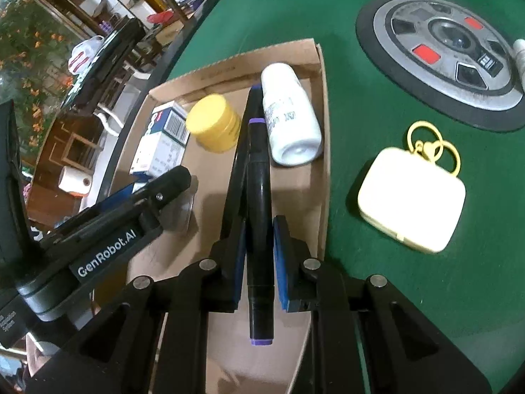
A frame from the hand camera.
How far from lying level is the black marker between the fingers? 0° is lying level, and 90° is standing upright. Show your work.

Ends: lower x=262, y=345; upper x=257, y=118
Axis, upper to lower (right, down, forward): [0.03, 0.95, -0.30]
Up: [-0.41, -0.25, -0.88]
Result: 0°

